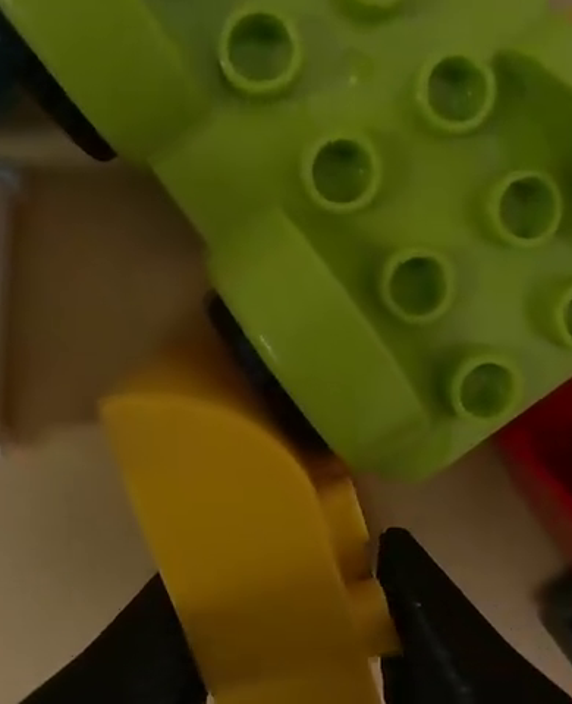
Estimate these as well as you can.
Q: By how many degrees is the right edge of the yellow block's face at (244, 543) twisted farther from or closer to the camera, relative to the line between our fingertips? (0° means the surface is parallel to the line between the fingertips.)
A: Closer by 2°.
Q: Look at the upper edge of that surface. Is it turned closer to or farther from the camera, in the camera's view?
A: Closer.
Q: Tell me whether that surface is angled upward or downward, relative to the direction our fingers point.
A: Up.
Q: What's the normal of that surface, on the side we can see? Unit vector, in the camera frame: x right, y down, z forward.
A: (-0.06, 0.20, -0.98)
